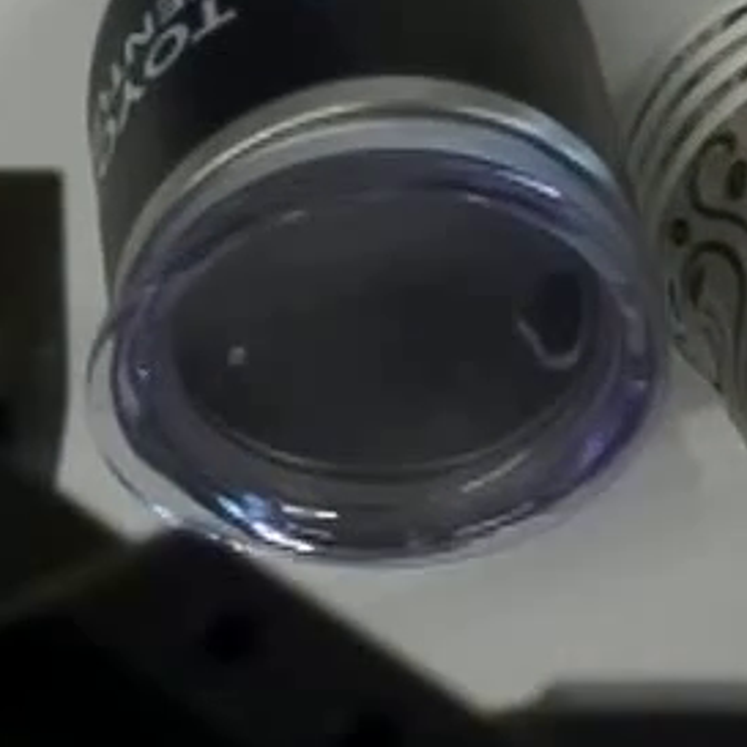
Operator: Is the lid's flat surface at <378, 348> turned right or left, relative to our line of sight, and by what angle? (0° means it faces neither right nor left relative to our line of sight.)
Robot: 4° right.
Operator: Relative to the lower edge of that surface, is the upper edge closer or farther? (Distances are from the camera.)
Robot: Closer.
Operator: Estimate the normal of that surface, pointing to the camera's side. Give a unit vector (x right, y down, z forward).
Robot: x=0.05, y=0.65, z=-0.76
